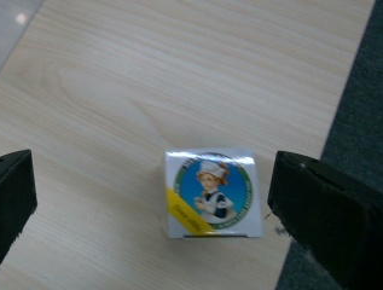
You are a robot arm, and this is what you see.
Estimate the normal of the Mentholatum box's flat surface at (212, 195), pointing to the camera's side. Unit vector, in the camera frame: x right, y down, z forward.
(0.19, -0.17, -0.97)
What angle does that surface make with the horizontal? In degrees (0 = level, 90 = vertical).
2°
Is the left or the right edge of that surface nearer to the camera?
the left edge
